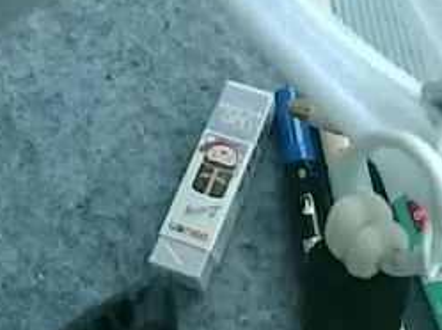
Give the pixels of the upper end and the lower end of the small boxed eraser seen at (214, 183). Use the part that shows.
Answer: (254, 86) and (174, 280)
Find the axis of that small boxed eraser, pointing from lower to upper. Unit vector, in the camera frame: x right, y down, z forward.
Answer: [0.36, -0.88, 0.32]
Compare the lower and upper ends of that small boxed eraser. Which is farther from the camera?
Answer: Upper.
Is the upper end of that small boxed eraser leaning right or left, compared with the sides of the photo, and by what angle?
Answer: 22° right.
